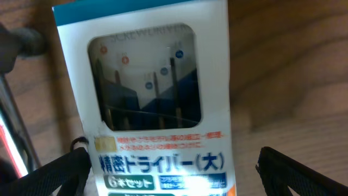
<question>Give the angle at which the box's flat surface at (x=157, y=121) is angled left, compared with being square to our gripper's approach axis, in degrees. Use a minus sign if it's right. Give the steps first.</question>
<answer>Normal (right, down, forward): x=-0.07, y=0.13, z=-0.99
Fingers: x=0.00, y=-0.42, z=0.91
Result: 4</answer>
